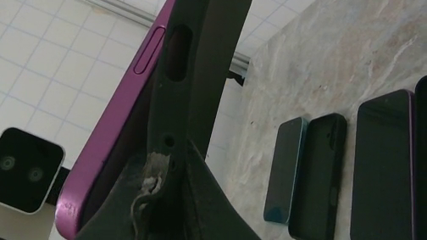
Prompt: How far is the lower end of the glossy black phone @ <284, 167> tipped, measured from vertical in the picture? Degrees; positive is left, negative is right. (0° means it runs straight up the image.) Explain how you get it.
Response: Ends: lower <274, 224>; upper <293, 115>
Result: 10

